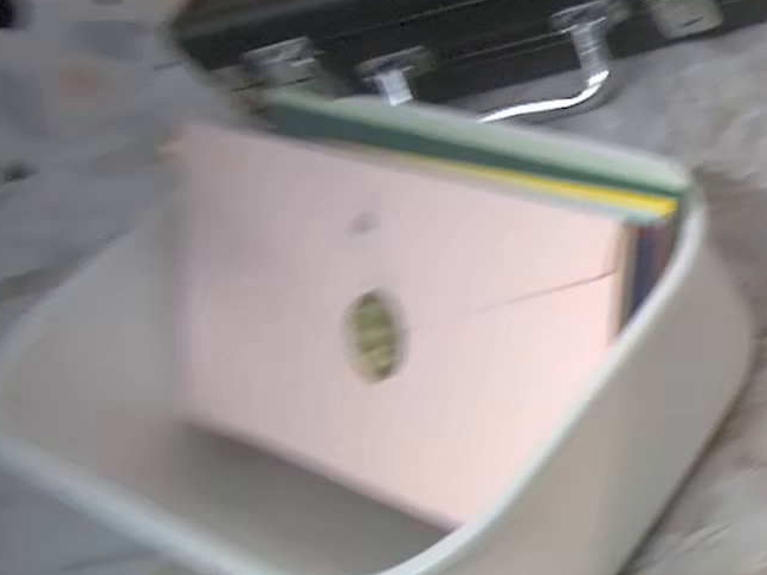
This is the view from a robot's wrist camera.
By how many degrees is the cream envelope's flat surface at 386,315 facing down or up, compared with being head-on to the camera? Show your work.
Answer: Normal (right, down, forward): (-0.81, -0.02, -0.58)
Result: 0 degrees
